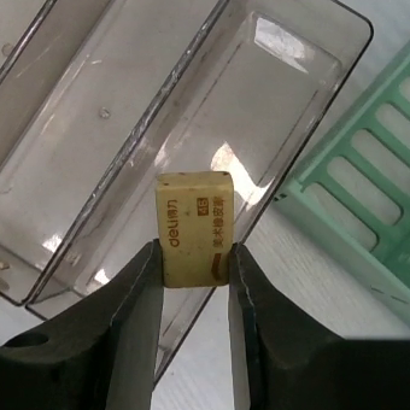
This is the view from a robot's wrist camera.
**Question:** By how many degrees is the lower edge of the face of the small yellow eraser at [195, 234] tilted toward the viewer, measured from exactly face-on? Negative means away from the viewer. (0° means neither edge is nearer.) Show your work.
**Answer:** Normal (right, down, forward): [0.04, 0.36, -0.93]
Result: -24

